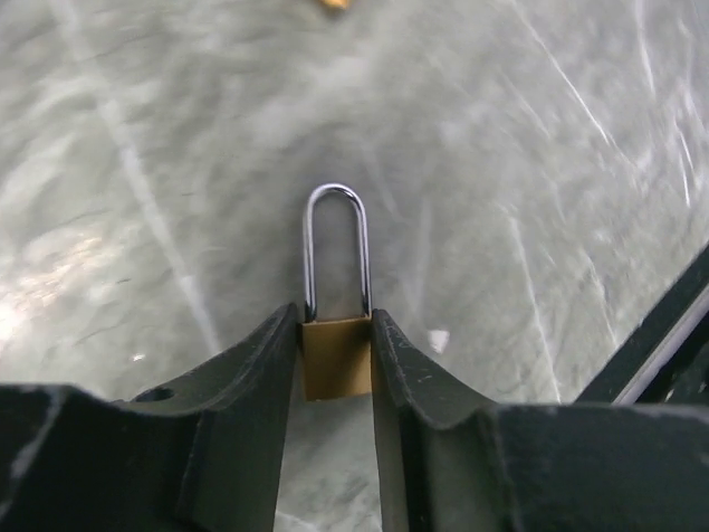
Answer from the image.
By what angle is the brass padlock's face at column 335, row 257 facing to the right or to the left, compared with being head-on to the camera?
15 deg to the right.

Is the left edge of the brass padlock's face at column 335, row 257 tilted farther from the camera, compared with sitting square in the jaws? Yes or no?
No.

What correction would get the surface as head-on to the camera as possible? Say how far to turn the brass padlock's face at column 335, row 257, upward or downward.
Turn it 4 deg upward.

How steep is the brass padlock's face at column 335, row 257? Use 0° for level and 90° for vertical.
0 deg.

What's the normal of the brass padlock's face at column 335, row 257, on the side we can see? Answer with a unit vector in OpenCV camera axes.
x=0.30, y=0.08, z=-0.95

